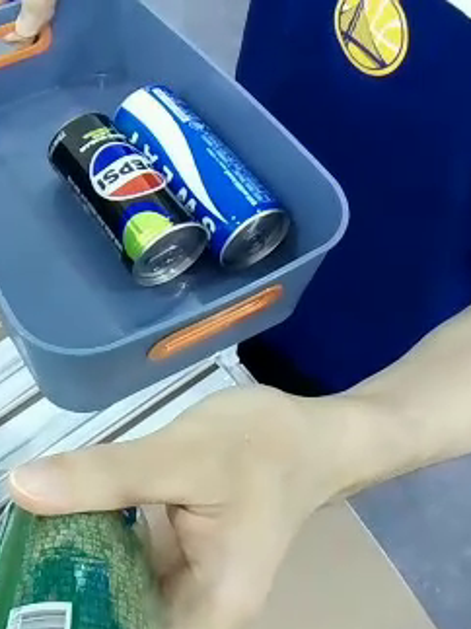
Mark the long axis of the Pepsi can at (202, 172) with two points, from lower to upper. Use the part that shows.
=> (269, 254) and (132, 93)
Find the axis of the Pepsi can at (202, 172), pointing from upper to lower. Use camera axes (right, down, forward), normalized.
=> (0.55, 0.78, -0.31)
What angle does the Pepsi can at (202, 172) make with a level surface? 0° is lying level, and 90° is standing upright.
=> 3°.
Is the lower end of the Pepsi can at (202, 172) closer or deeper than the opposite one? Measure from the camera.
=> Closer.
